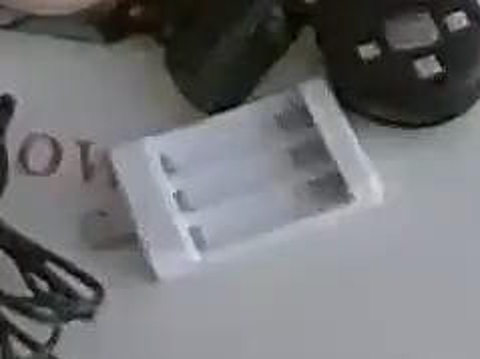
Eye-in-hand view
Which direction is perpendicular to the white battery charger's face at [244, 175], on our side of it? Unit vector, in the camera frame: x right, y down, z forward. x=-0.03, y=-0.34, z=-0.94
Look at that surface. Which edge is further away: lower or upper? upper
